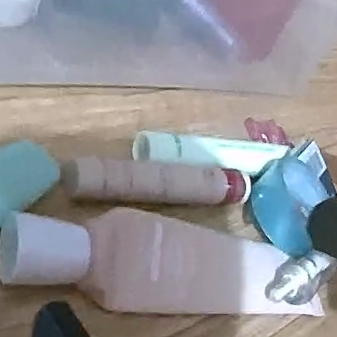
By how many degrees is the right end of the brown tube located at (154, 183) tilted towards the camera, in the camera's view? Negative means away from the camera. -34
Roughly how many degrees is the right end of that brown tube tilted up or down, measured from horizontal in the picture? down by 4°
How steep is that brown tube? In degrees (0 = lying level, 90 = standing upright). 1°
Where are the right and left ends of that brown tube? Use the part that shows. (246, 190) and (60, 177)
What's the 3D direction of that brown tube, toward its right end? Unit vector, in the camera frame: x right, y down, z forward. [0.82, 0.06, 0.56]
